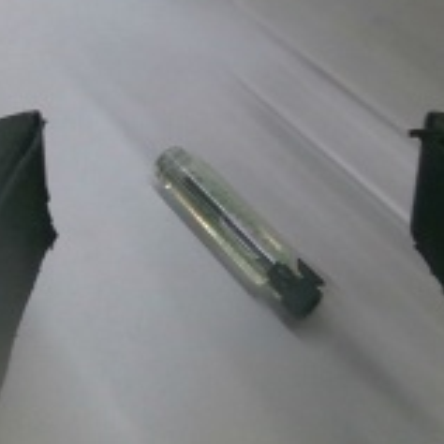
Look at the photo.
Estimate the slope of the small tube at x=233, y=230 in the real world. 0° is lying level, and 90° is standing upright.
3°
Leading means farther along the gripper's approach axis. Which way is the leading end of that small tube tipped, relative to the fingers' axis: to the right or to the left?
To the left
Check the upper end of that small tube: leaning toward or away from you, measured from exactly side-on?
Away from me
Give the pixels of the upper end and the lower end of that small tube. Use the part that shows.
x=160, y=157 and x=311, y=308
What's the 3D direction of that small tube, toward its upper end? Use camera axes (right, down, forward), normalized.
x=-0.62, y=-0.62, z=0.47
